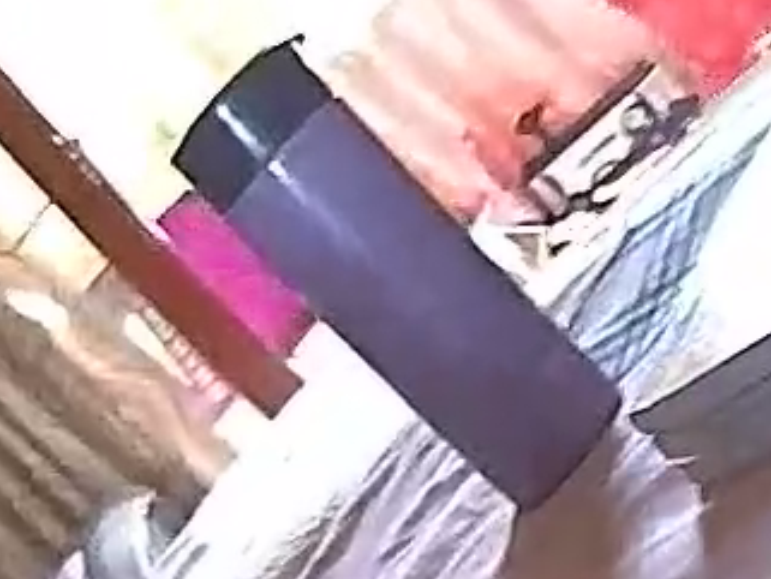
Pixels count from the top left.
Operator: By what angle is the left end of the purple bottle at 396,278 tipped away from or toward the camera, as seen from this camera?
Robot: 2° toward the camera
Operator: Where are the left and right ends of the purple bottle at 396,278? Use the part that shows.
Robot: 216,94 and 584,459
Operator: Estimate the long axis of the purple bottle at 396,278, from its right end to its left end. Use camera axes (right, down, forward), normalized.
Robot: (-0.73, -0.68, -0.03)
